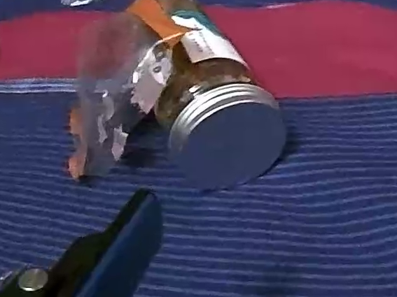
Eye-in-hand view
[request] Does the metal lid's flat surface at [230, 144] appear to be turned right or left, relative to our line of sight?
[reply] Right
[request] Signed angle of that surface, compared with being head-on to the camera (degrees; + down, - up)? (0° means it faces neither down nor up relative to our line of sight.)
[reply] 40
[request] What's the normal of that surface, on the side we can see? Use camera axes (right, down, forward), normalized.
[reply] (0.29, 0.61, -0.74)
